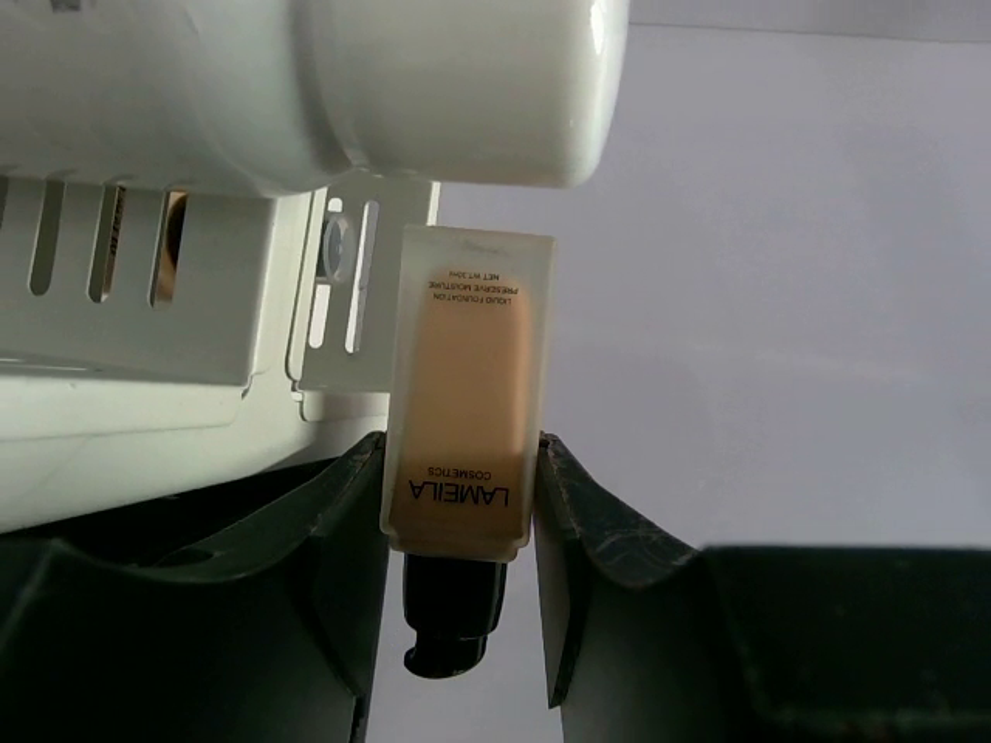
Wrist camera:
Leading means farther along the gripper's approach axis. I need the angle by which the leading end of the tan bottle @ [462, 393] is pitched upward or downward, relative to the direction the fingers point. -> Up by 39 deg.
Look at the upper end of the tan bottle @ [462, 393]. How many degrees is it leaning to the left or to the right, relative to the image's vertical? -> Right by 4 deg.
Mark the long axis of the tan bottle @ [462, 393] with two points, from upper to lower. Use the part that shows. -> [474, 230] and [450, 557]
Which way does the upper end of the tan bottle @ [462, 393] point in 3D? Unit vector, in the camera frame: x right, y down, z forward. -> [0.07, -1.00, 0.01]
